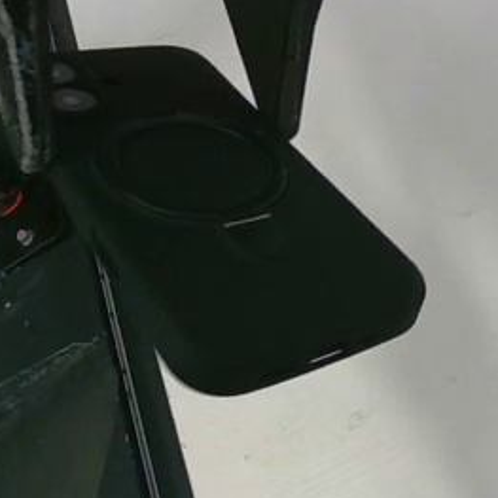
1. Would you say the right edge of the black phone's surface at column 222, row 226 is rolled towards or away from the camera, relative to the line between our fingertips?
Away.
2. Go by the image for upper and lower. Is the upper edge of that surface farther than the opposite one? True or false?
True.
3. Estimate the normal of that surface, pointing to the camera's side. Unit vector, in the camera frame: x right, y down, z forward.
(0.10, -0.73, -0.67)
